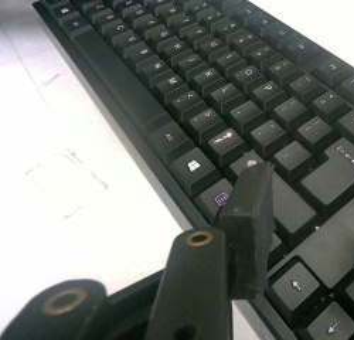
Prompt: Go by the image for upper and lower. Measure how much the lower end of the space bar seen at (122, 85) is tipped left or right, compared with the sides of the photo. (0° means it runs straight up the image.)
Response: right by 38°

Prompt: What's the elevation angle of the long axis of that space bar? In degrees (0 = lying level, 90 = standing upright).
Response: 1°

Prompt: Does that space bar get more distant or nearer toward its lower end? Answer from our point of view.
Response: nearer

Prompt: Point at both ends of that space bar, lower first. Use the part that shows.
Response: (156, 128) and (83, 33)

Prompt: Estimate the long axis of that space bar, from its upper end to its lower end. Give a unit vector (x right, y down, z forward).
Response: [0.43, 0.62, -0.65]

